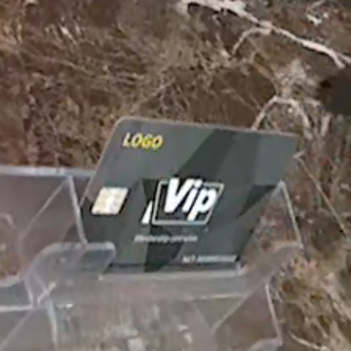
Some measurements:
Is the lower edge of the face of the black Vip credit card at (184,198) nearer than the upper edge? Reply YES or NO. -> NO
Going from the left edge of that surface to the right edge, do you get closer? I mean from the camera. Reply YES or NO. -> NO
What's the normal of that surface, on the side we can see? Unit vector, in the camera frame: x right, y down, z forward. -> [0.58, 0.54, -0.61]
